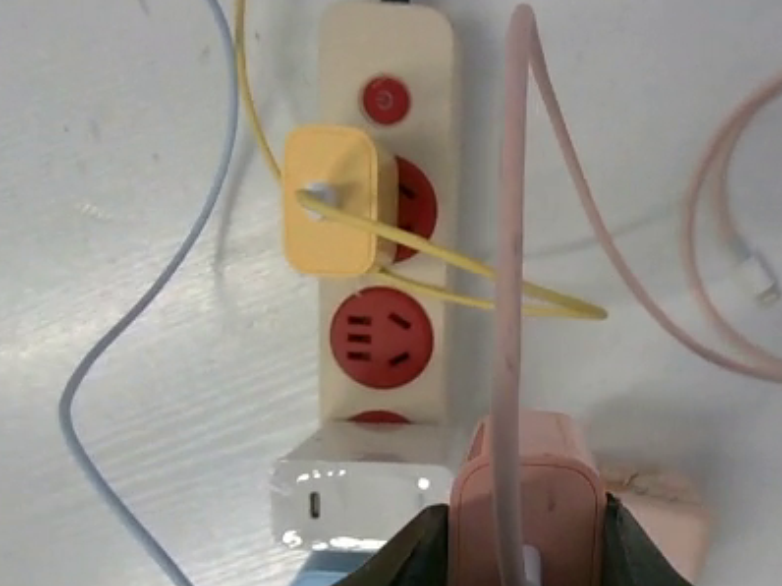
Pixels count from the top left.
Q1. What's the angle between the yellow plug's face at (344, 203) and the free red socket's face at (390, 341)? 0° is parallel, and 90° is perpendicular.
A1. 1 degree

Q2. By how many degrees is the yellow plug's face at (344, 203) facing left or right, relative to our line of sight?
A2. 12 degrees left

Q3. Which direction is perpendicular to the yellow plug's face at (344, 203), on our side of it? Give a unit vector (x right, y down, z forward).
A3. x=-0.16, y=0.08, z=-0.98

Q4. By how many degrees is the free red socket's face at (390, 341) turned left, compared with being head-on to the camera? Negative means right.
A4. 10

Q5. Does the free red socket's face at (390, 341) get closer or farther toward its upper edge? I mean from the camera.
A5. Closer

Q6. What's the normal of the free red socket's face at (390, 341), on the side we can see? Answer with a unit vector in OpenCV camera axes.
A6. x=-0.17, y=0.09, z=-0.98

